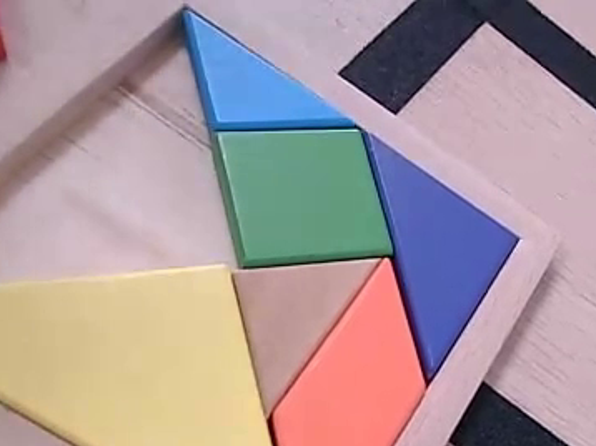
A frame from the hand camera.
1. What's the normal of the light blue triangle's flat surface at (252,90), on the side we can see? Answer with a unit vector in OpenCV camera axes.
(0.09, -0.57, -0.82)
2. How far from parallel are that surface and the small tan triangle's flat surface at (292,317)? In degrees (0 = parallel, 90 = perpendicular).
4°.
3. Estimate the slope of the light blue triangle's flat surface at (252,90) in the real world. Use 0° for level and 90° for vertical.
4°.
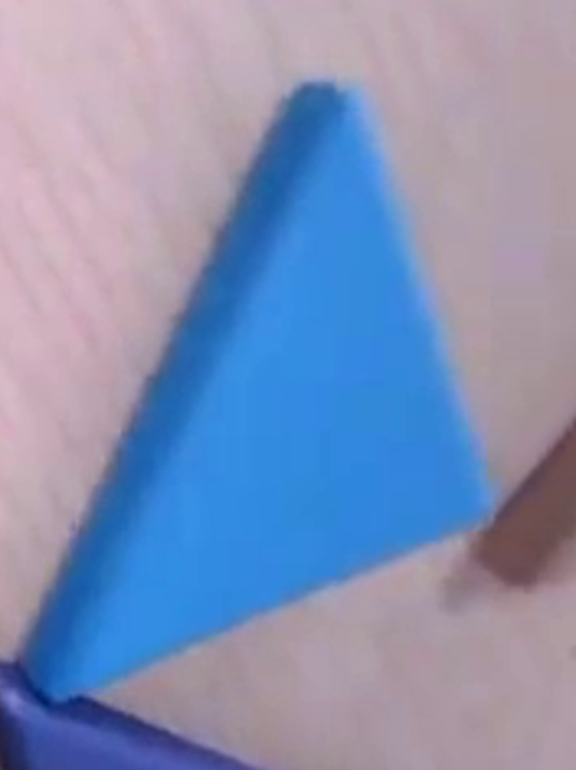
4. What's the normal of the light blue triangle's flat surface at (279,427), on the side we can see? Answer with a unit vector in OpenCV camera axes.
(0.45, 0.31, -0.84)
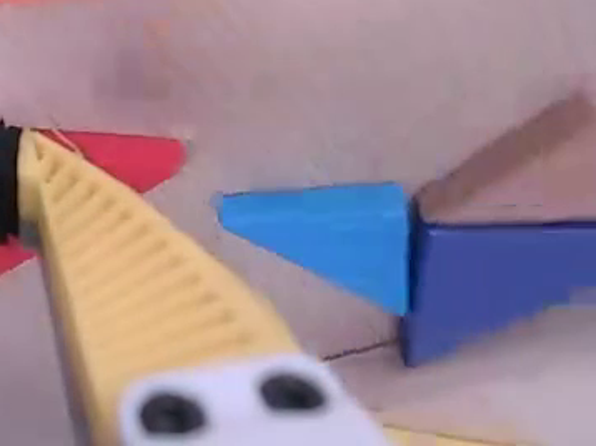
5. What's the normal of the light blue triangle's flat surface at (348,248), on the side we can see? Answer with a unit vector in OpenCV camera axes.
(0.04, 0.79, -0.61)
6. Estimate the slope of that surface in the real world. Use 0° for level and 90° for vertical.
2°.
